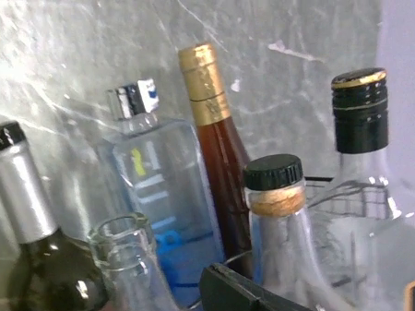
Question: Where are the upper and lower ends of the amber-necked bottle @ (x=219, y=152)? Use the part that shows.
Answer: (x=196, y=44) and (x=241, y=256)

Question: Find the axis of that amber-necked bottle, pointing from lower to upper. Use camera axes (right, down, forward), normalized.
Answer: (-0.22, -0.96, -0.14)

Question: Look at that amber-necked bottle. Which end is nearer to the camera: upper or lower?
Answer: Upper.

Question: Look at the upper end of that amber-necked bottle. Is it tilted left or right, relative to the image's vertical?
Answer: Left.

